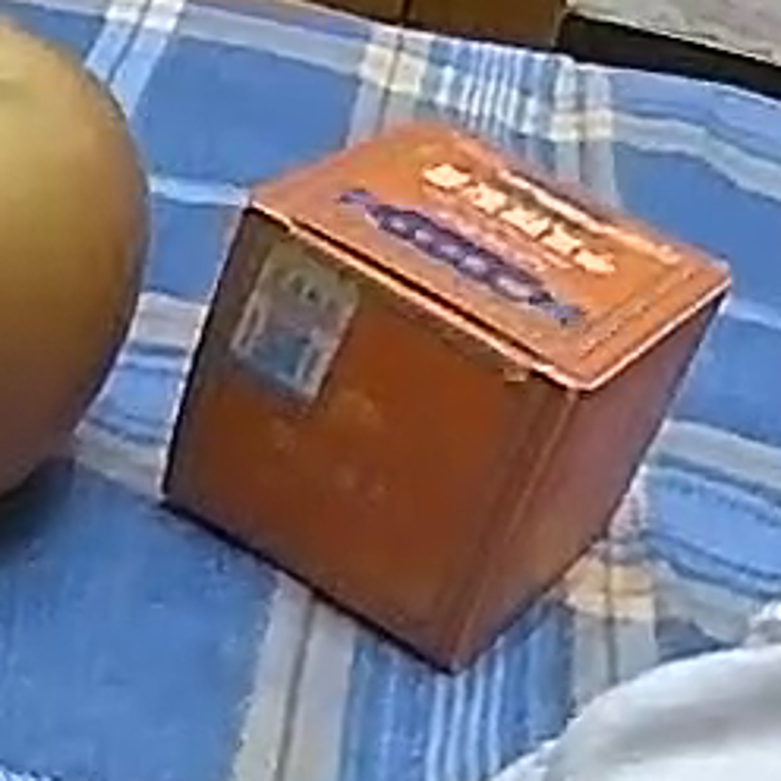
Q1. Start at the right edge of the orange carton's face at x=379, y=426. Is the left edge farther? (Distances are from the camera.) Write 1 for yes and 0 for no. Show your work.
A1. Normal (right, down, forward): x=-0.49, y=0.32, z=-0.81
Result: 1

